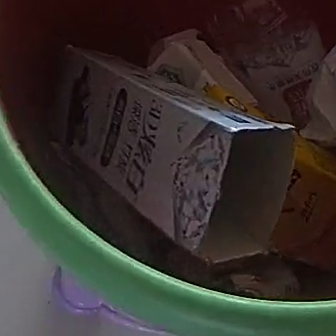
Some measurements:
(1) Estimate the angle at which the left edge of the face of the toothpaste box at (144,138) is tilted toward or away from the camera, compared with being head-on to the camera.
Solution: Away by 57°.
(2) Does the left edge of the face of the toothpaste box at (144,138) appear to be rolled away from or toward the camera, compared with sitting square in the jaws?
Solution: Away.
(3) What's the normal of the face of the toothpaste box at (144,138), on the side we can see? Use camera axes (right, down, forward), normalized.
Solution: (-0.81, -0.07, -0.58)
